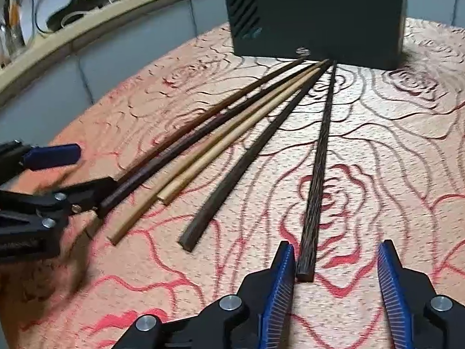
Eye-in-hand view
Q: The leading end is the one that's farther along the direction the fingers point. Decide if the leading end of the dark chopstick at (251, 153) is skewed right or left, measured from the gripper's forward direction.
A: right
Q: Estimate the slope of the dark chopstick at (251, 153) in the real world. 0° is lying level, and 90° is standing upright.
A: 1 degree
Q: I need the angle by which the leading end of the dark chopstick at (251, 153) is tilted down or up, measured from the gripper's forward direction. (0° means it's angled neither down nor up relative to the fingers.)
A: up by 29 degrees
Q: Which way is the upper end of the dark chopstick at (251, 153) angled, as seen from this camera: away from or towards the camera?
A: away
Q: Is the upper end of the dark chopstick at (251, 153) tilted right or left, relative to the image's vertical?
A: right
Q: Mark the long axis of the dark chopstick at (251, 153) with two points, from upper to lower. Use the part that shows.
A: (328, 64) and (182, 248)
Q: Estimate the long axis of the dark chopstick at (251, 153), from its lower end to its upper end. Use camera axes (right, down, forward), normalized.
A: x=0.51, y=-0.65, z=0.56
